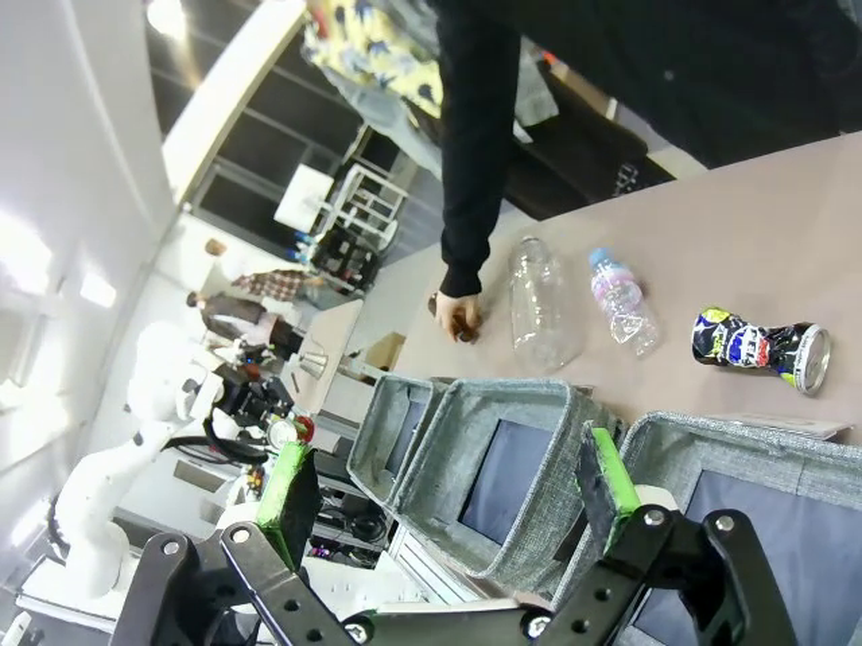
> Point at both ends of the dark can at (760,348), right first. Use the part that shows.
(828,361) and (691,335)
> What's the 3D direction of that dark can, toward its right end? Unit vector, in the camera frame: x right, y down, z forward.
[0.32, 0.11, -0.94]
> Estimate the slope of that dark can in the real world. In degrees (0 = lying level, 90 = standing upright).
2 degrees.
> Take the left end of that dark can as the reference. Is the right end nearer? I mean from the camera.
Yes.
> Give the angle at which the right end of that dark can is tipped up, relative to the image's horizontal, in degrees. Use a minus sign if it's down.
-11
